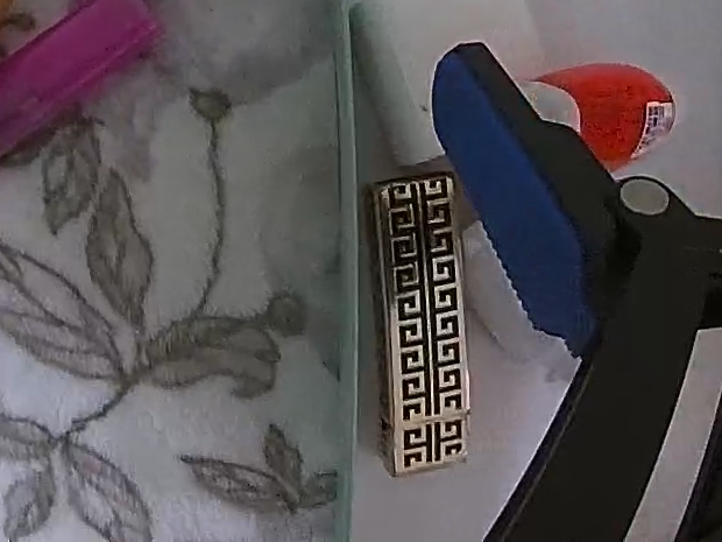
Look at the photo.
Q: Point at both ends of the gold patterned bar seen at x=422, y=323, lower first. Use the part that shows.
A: x=424, y=474 and x=413, y=169
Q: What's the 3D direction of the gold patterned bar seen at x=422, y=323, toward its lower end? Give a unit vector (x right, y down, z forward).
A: [0.08, 0.98, 0.17]
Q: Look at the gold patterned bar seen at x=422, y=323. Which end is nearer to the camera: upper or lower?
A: upper
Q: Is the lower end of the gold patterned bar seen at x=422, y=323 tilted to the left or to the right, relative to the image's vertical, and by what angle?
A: right by 2 degrees
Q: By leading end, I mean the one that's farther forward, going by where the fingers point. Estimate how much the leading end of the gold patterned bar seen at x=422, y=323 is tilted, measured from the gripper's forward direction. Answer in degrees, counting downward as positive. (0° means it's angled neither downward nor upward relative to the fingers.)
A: -50
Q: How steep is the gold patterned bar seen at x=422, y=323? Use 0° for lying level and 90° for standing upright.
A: 0 degrees
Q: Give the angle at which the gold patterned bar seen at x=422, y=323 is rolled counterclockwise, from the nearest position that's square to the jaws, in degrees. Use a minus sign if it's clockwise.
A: 4
